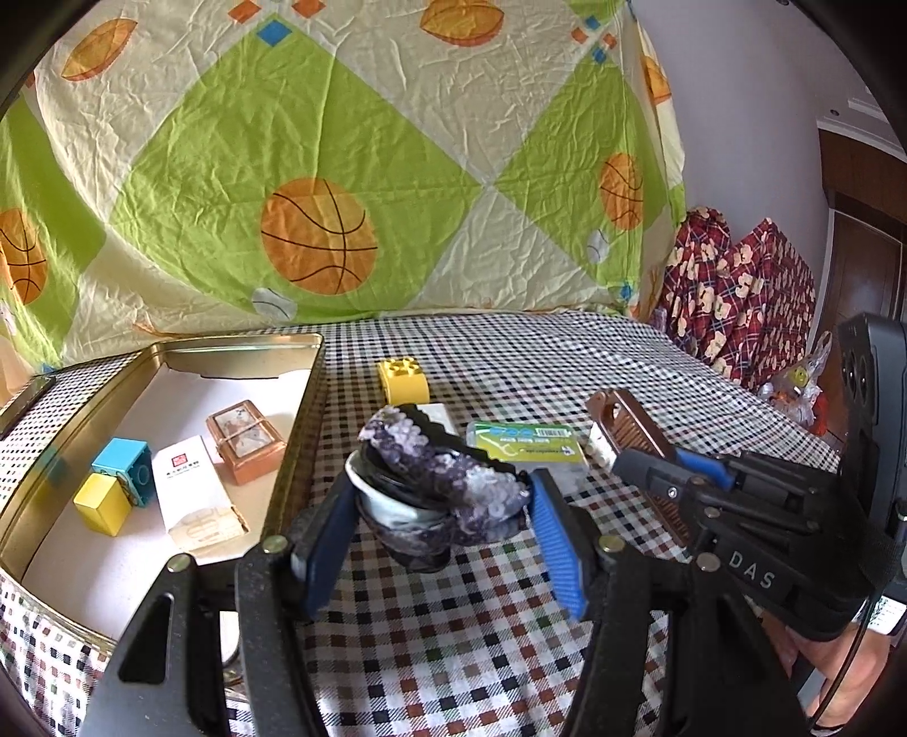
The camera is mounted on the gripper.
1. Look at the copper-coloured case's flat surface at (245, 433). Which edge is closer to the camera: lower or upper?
Lower.
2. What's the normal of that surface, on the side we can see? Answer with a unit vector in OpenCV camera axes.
[0.06, -0.88, -0.47]
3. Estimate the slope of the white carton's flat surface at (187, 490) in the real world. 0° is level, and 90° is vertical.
2 degrees.
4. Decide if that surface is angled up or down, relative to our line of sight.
Up.
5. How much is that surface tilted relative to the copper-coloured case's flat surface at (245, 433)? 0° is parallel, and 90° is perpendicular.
5 degrees.
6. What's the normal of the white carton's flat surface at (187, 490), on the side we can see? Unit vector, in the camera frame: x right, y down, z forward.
[0.10, -0.91, -0.40]
